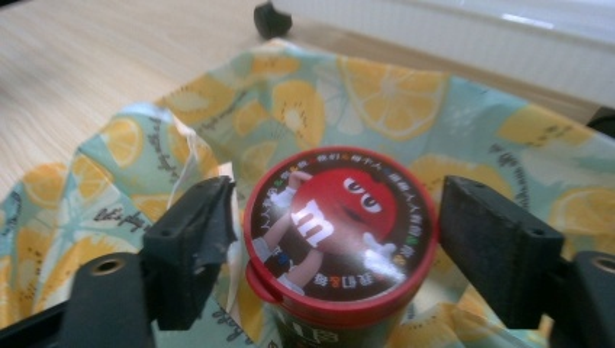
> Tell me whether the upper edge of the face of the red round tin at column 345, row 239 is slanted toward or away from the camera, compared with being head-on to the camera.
away
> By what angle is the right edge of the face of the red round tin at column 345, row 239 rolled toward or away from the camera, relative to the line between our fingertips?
toward by 5 degrees
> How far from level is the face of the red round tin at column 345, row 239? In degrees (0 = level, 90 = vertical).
5 degrees
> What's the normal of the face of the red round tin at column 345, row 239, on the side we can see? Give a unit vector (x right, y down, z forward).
x=-0.07, y=-0.58, z=-0.81
